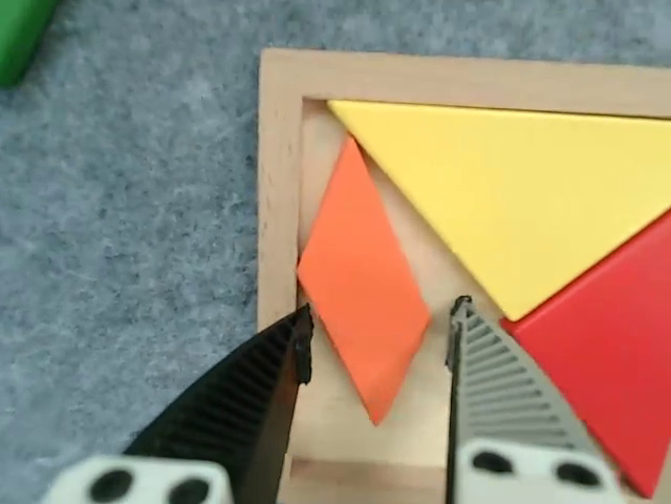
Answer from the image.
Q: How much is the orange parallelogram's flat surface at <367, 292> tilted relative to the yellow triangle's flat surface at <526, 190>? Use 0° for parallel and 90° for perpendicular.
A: 5 degrees
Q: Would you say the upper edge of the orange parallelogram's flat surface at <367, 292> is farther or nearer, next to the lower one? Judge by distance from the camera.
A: Nearer
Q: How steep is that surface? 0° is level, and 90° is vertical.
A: 5 degrees
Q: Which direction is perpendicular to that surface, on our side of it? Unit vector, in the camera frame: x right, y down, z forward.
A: [0.07, 0.28, -0.96]
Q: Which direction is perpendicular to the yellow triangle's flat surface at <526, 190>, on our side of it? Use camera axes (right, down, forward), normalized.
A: [-0.01, 0.28, -0.96]
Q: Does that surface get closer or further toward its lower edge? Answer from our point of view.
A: Further
